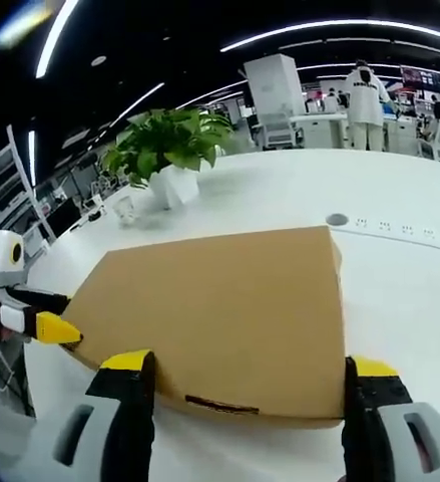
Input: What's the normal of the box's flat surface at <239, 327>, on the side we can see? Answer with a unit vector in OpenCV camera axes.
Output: [-0.31, -0.80, -0.52]
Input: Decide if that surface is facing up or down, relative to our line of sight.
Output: up
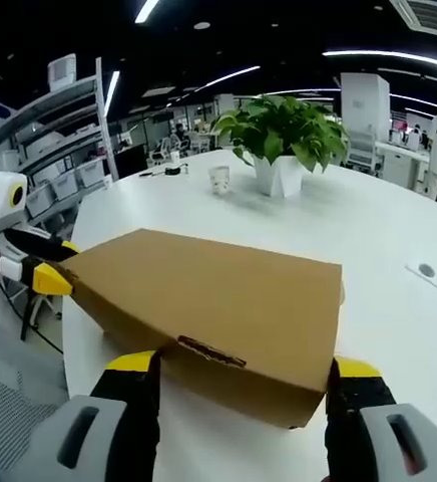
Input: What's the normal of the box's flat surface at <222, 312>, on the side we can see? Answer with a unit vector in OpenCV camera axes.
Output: [-0.06, -0.92, -0.39]
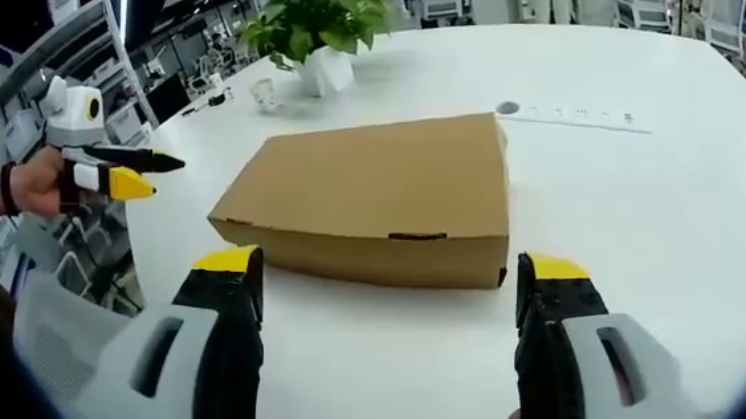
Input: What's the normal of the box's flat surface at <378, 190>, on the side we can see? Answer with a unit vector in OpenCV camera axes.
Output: [-0.30, -0.65, -0.70]
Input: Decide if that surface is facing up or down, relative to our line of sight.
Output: up
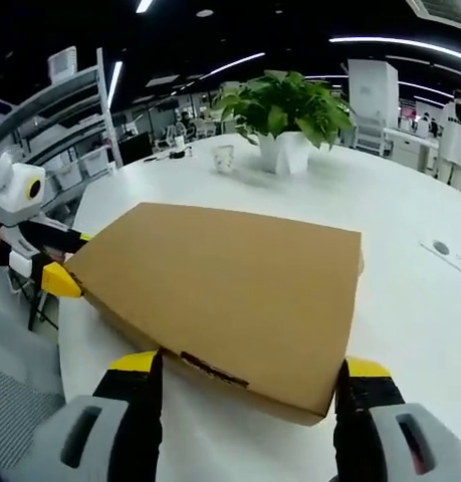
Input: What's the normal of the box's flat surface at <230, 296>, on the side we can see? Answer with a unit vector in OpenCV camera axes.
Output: [-0.17, -0.79, -0.59]
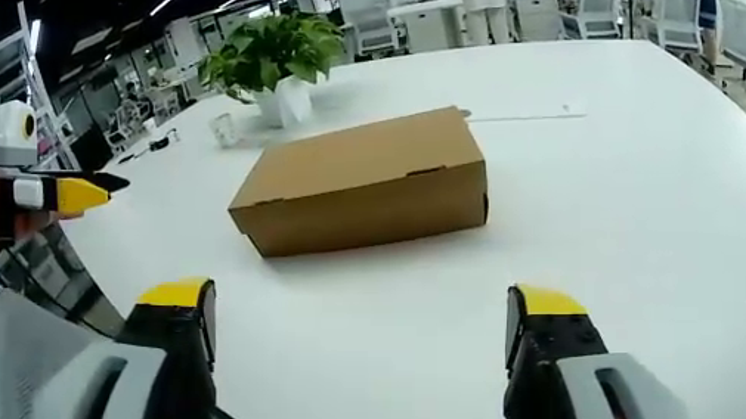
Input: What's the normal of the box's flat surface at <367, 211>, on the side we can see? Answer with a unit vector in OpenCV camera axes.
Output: [-0.03, 0.66, -0.75]
